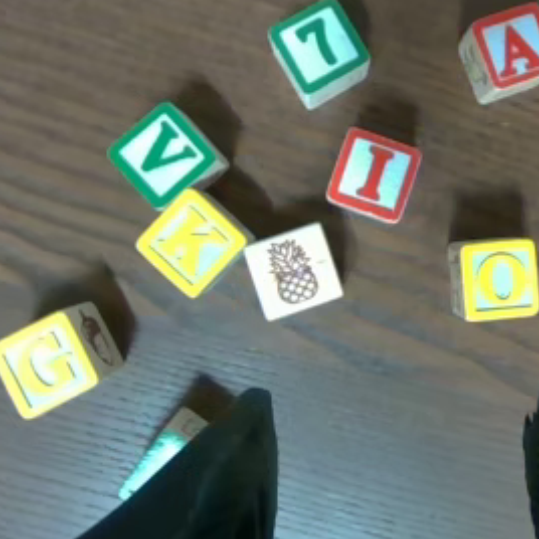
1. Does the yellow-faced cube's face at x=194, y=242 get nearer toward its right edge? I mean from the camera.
yes
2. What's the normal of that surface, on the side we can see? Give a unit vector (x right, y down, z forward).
[-0.08, 0.07, -0.99]
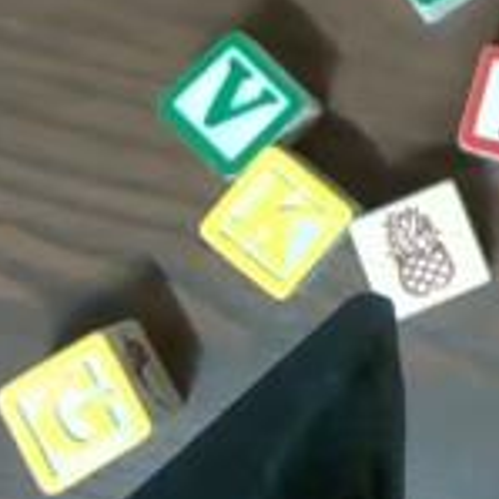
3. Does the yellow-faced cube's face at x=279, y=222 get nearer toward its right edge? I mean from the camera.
yes
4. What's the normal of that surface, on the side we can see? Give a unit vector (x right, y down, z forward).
[-0.18, 0.05, -0.98]
